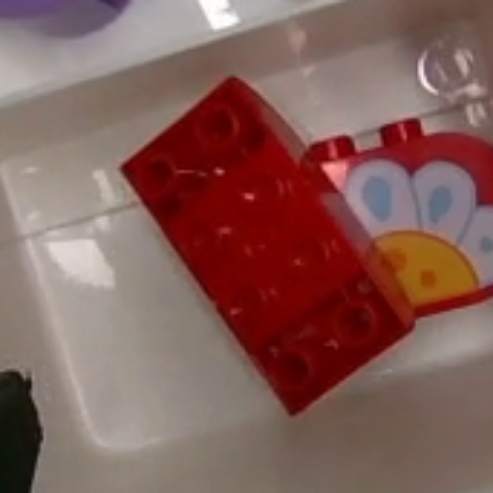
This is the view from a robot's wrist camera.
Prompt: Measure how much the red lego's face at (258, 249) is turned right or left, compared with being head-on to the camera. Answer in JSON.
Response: {"direction": "left", "degrees": 16}

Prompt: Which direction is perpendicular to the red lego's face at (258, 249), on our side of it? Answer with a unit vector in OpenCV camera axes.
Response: x=-0.28, y=-0.01, z=-0.96

